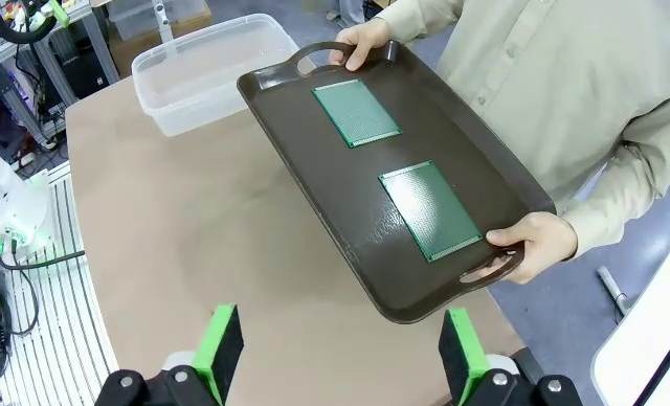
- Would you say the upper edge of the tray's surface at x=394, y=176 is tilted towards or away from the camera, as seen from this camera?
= Away.
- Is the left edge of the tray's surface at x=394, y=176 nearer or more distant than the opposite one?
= Nearer.
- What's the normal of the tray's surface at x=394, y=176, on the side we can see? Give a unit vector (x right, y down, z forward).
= (0.09, -0.52, -0.85)
